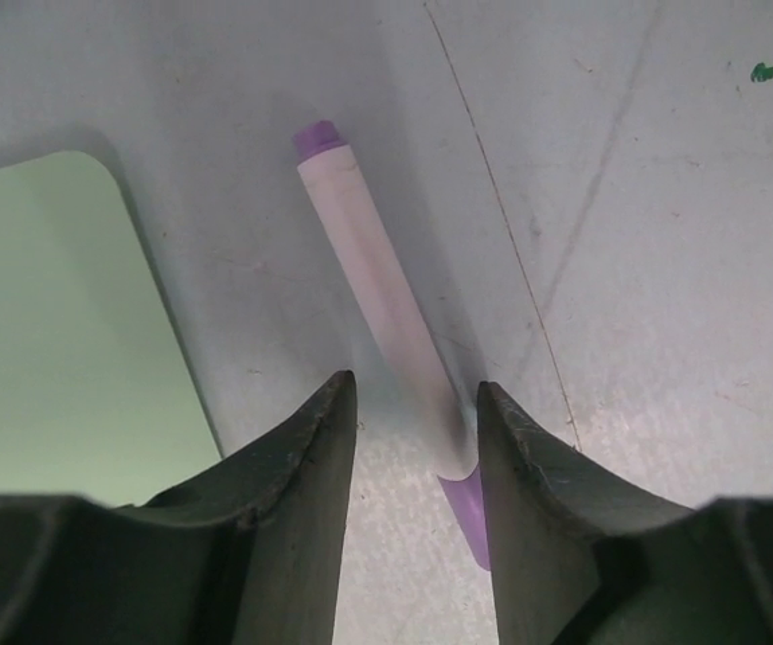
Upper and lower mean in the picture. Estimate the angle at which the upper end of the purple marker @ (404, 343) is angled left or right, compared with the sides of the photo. 23 deg left.
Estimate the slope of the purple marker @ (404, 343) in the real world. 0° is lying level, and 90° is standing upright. 3 deg.
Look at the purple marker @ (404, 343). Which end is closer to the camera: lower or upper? Upper.
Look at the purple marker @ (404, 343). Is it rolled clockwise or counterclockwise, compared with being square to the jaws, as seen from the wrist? Counterclockwise.
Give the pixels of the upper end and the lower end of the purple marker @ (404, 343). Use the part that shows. (311, 124) and (499, 565)
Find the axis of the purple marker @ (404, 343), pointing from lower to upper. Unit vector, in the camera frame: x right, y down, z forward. x=-0.38, y=-0.89, z=-0.26
